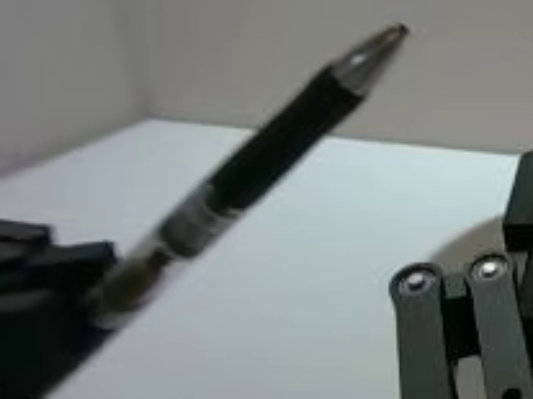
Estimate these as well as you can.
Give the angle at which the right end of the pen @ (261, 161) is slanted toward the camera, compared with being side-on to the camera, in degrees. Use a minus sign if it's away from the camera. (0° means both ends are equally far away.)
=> 40
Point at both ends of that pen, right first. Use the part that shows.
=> (404, 25) and (91, 323)
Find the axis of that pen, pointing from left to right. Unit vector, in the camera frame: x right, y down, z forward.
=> x=0.55, y=-0.54, z=-0.64
